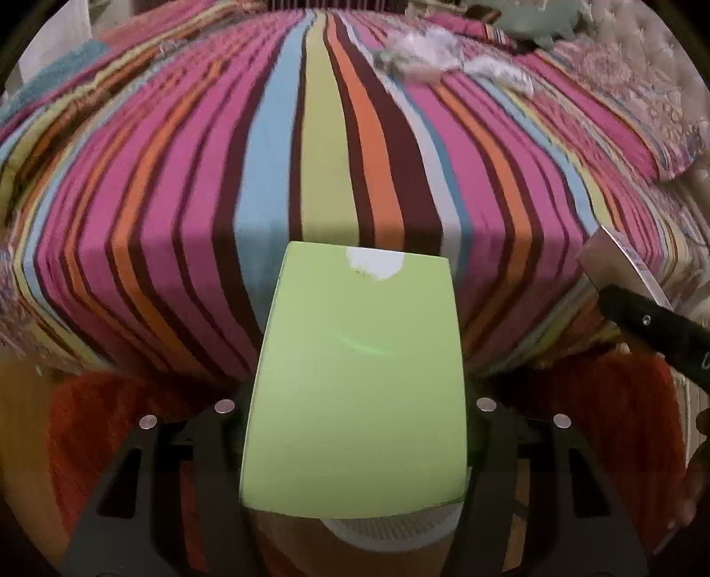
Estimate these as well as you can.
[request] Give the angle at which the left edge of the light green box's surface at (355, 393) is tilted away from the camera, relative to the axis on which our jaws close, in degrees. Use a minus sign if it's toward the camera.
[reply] -2
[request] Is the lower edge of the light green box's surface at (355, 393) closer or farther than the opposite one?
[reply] closer
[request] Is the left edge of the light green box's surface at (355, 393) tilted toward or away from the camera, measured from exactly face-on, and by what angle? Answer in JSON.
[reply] {"direction": "toward", "degrees": 2}
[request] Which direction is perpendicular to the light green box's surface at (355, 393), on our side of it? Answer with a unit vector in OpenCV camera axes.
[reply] [0.04, -0.53, -0.85]
